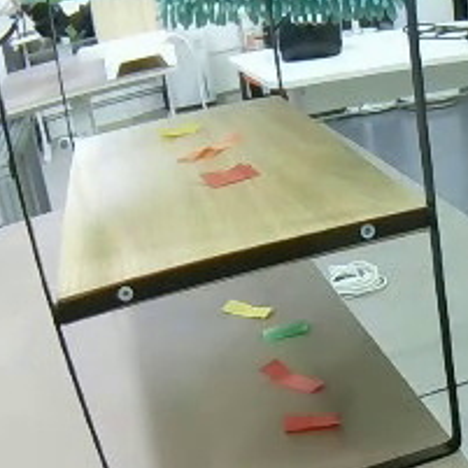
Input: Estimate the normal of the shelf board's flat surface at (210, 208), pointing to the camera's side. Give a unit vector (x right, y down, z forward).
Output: [-0.19, -0.93, -0.33]
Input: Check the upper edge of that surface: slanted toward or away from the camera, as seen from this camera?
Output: Away from the camera.
